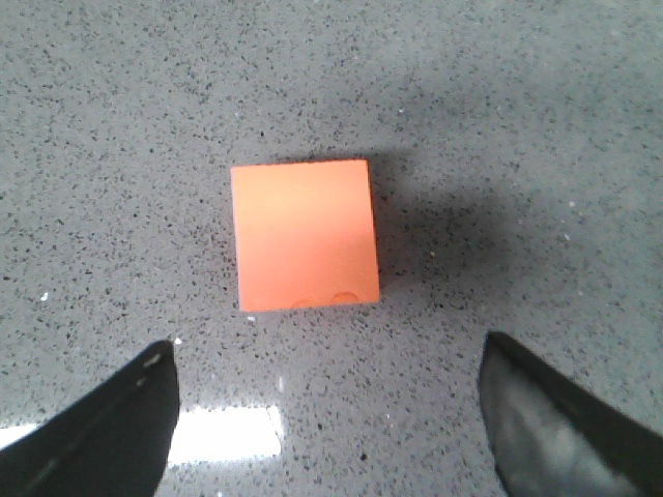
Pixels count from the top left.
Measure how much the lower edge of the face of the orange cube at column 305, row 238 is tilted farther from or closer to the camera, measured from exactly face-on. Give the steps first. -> Normal (right, down, forward): (0.06, -0.09, -0.99)
Result: closer to the camera by 7°
